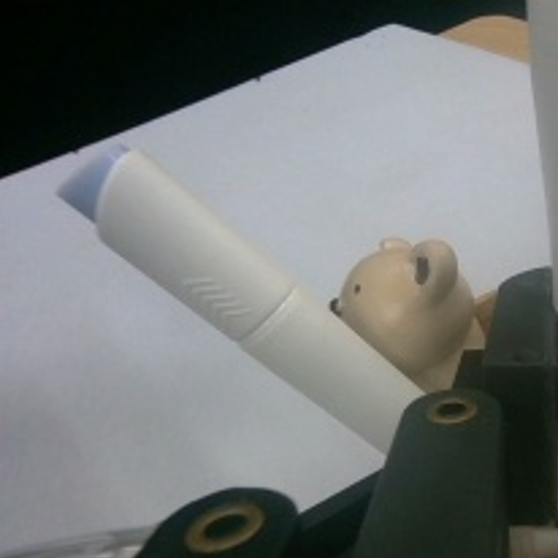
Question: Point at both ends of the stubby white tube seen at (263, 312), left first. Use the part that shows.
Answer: (84, 167) and (406, 427)

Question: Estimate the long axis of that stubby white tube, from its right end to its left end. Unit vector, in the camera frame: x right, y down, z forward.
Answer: (-0.72, -0.68, -0.16)

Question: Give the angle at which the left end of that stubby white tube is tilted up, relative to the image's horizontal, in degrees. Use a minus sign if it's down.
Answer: 39

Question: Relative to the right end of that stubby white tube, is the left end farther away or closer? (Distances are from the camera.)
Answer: Closer.

